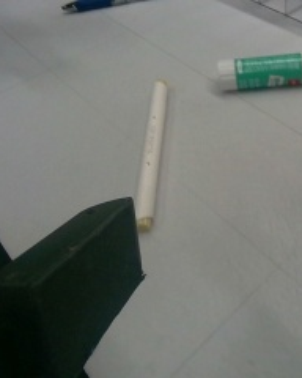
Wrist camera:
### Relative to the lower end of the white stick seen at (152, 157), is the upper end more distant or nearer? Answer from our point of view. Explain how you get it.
Ends: upper (162, 82); lower (142, 232)
Axis, lower to upper (right, down, forward): (0.09, -0.80, 0.60)
Result: more distant

